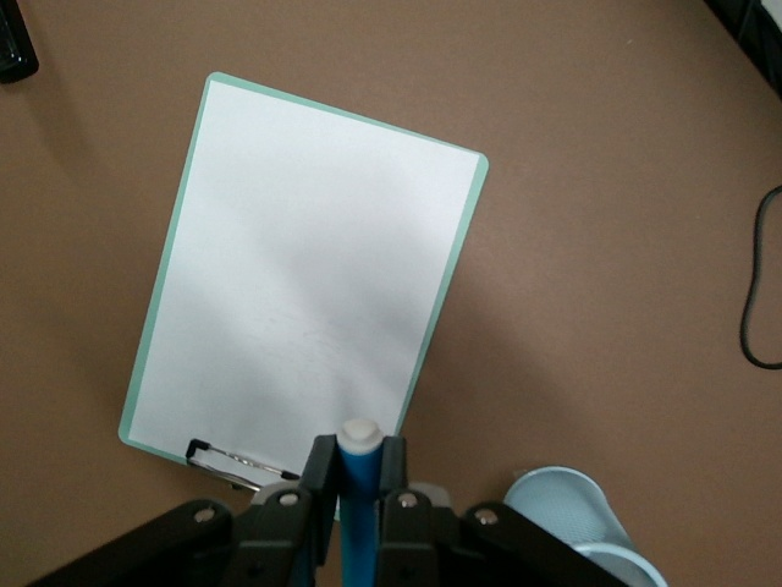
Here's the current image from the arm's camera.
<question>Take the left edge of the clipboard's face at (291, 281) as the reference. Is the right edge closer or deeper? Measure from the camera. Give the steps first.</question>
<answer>Normal (right, down, forward): (-0.10, 0.10, -0.99)
Result: closer</answer>
